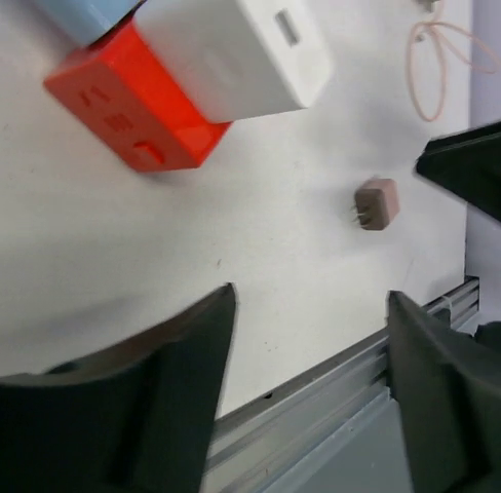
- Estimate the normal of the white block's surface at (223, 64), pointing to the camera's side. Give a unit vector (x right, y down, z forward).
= [-0.45, 0.80, -0.39]
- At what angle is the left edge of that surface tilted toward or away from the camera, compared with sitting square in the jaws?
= Away by 21 degrees.
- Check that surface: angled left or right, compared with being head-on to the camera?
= Left.
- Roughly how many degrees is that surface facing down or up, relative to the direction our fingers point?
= Down by 10 degrees.
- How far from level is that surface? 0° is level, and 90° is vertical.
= 89 degrees.
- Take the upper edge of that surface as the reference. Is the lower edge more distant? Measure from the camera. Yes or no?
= Yes.
